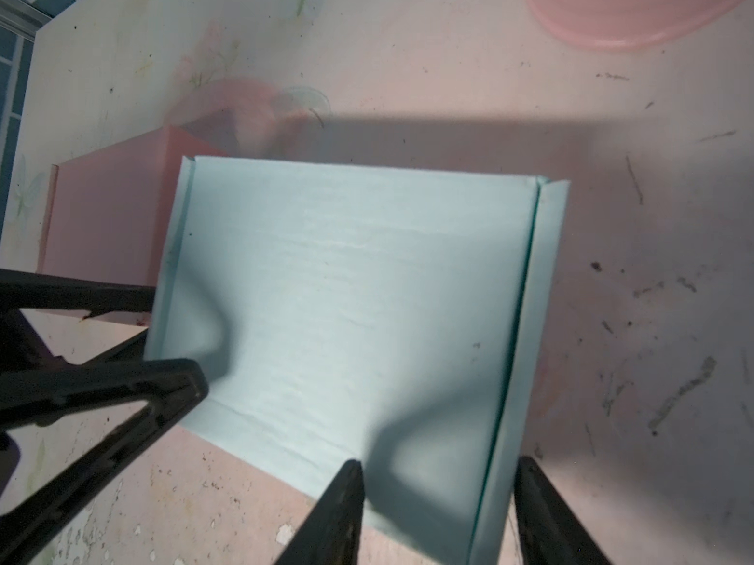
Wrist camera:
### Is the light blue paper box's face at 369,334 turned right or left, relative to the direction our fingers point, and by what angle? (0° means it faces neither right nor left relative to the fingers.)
left by 26°

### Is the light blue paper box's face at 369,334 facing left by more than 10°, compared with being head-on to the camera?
yes

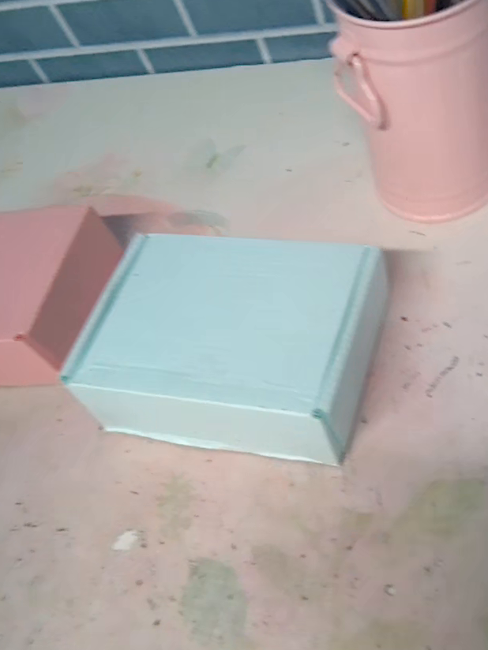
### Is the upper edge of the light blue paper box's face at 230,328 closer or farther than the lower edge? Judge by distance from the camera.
farther

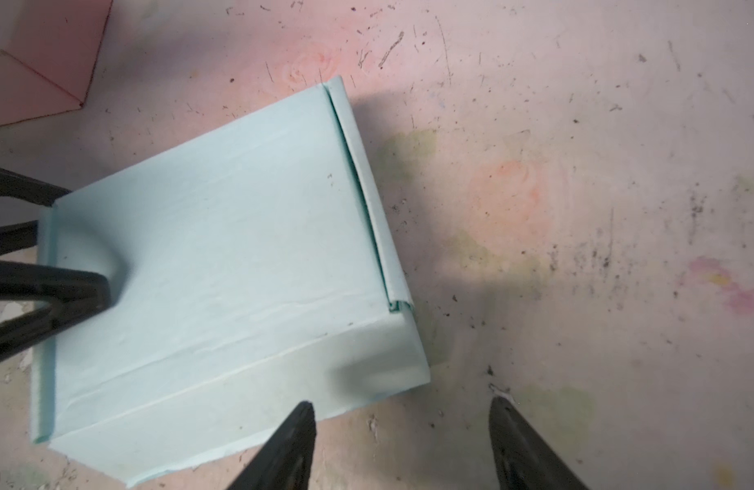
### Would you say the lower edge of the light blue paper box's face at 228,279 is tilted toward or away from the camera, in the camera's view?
toward

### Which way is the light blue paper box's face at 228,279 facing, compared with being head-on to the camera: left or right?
left

